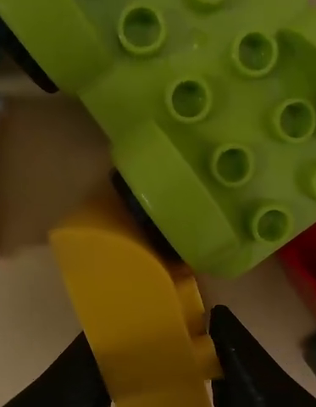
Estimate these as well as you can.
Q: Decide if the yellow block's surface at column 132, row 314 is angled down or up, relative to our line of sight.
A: down
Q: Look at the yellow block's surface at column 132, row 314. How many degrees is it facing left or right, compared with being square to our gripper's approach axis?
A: 3° left
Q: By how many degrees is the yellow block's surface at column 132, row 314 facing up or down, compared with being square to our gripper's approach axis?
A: 14° up
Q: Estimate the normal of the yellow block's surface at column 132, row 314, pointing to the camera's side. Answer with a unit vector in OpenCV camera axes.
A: [-0.06, 0.20, -0.98]
